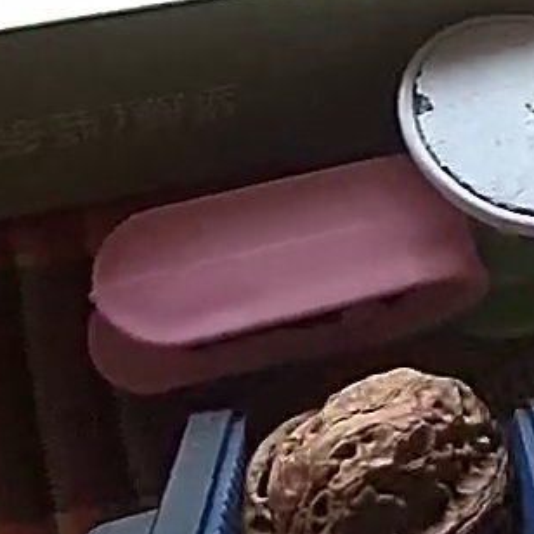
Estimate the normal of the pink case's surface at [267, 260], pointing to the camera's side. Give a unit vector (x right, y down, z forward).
x=0.00, y=-0.48, z=-0.88
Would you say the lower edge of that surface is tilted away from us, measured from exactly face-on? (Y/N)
N
